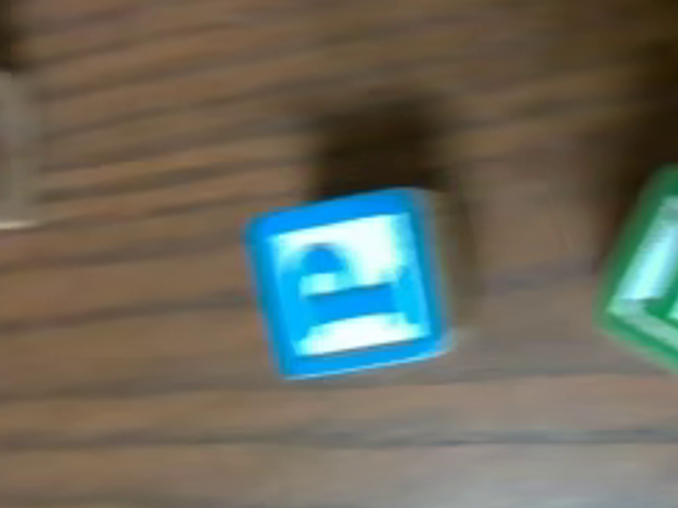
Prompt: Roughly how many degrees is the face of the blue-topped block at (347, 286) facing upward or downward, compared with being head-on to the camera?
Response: downward by 5 degrees

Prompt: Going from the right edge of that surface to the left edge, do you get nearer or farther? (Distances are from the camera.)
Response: farther

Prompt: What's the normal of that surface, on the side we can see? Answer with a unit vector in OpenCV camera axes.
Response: [-0.28, 0.05, -0.96]

